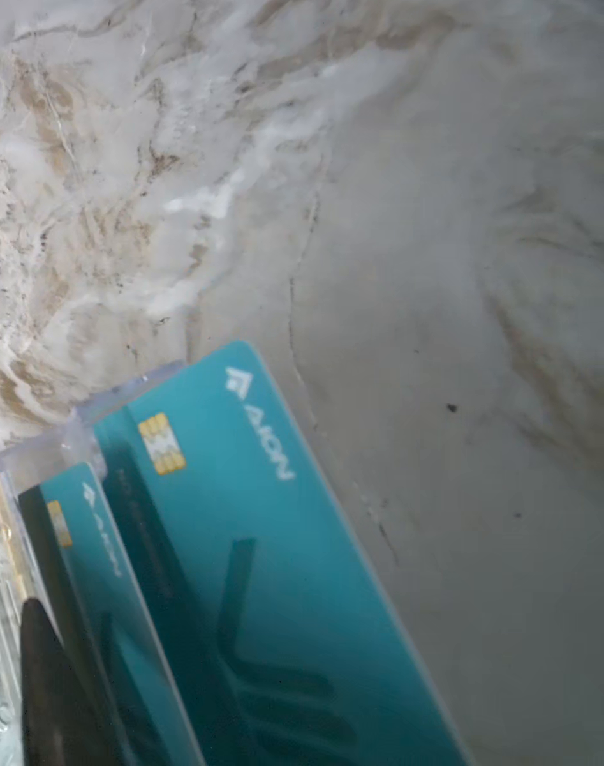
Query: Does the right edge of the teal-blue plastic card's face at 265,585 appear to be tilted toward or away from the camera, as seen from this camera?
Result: Toward.
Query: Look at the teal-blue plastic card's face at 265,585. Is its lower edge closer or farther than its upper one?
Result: Farther.
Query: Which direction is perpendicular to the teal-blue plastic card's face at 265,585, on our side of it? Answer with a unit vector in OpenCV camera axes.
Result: (-0.46, 0.15, -0.88)
